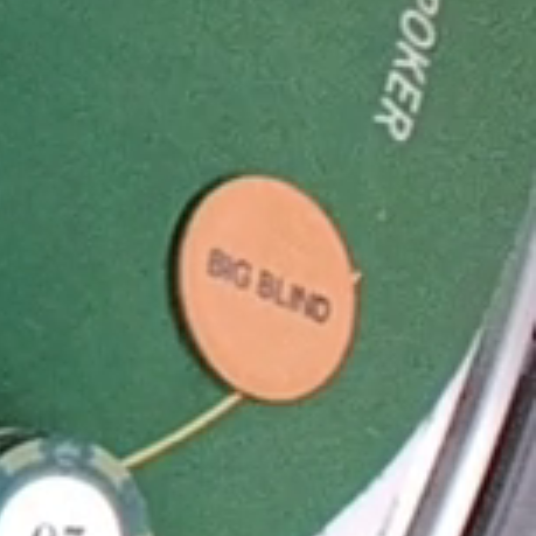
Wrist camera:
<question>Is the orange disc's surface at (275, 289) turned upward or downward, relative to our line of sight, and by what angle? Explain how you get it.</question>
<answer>Normal (right, down, forward): (0.55, -0.17, -0.82)
Result: Up by 11°.</answer>
